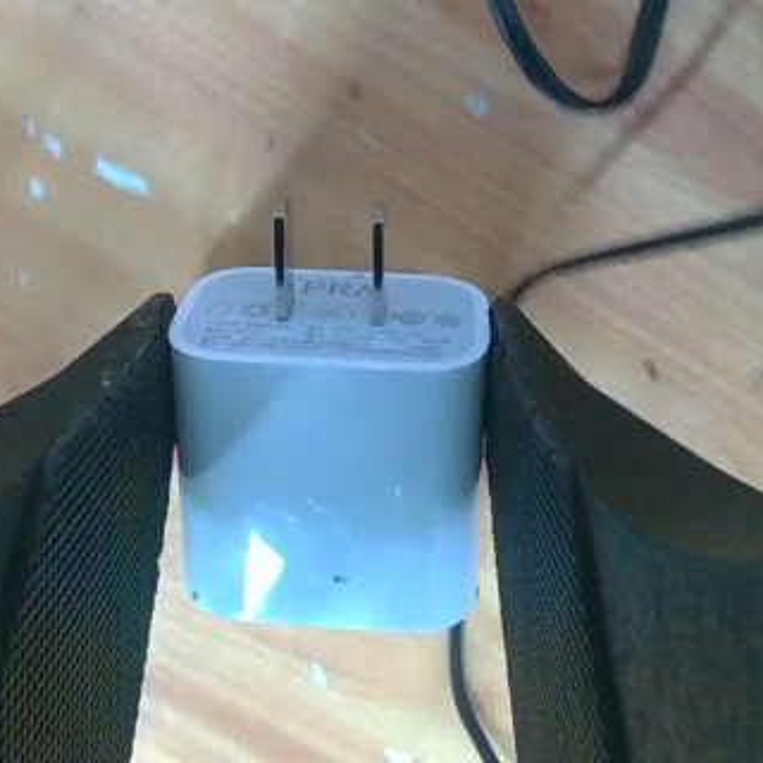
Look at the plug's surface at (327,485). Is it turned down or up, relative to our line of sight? down
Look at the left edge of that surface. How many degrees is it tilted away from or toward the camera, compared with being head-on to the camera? away by 7°
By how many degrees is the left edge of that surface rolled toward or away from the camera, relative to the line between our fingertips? away by 4°
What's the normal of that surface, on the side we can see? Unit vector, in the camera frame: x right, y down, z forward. [-0.06, 0.45, -0.89]
